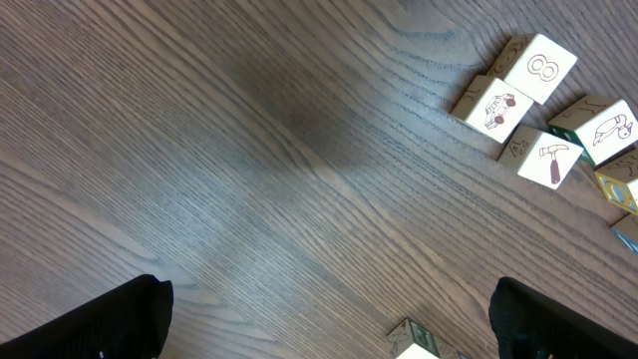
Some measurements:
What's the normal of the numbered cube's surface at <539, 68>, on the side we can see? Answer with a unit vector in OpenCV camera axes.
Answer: [-0.04, 0.34, -0.94]
